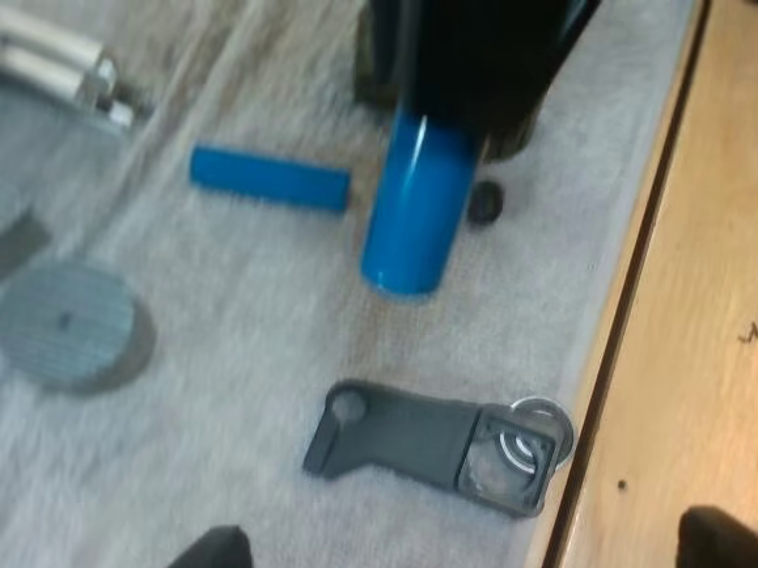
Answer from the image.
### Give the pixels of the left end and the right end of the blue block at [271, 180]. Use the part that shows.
[190, 165] and [349, 194]

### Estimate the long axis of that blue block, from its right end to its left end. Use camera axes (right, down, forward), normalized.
(-0.99, -0.17, 0.03)

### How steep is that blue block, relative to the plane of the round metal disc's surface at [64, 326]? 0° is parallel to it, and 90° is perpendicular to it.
1 degree

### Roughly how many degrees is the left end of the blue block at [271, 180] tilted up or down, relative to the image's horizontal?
up by 10 degrees

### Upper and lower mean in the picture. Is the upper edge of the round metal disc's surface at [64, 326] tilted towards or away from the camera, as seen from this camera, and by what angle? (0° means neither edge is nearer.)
away by 16 degrees

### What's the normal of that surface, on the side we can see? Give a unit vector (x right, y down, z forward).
(0.00, -0.32, -0.95)

